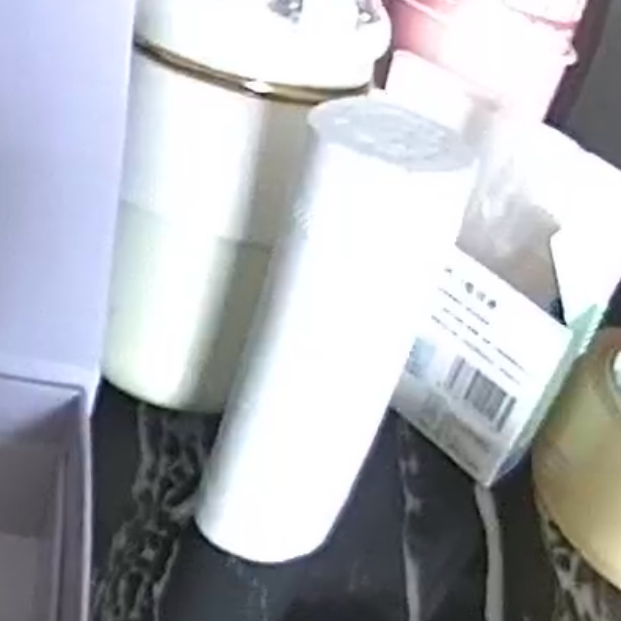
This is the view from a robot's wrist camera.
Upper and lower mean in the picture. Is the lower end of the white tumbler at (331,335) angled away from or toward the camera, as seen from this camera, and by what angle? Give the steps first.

Ends: lower (241,557); upper (404,107)
Axis, upper to lower (right, down, forward): [-0.30, 0.81, 0.50]
Result: 33 degrees away.

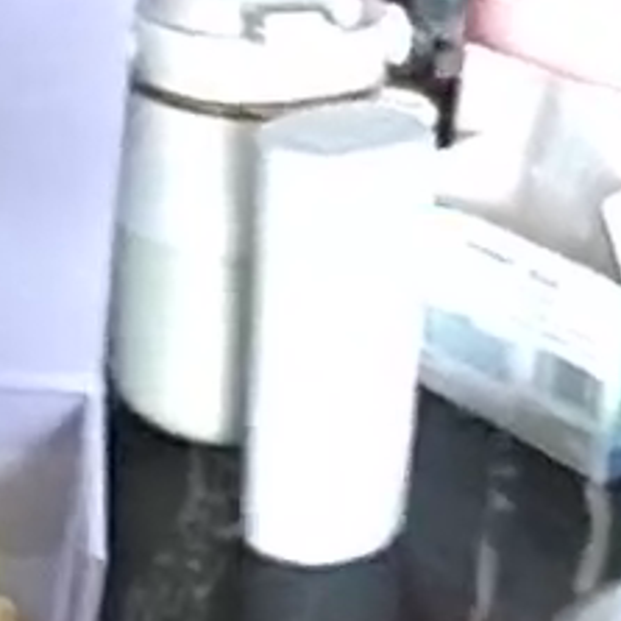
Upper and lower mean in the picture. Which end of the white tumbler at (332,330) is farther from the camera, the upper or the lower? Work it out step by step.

Ends: upper (350,95); lower (314,566)
Axis, lower to upper (right, down, forward): [0.06, -0.90, -0.44]
Result: Lower.

